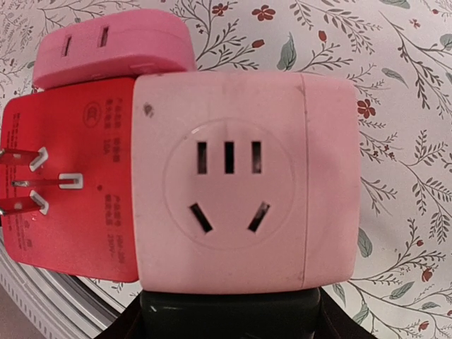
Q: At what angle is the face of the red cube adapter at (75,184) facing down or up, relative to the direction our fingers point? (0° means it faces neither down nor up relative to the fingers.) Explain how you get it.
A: Normal (right, down, forward): x=0.00, y=-0.01, z=-1.00
Fingers: x=0.00, y=-0.42, z=0.91
Result: Up by 26°
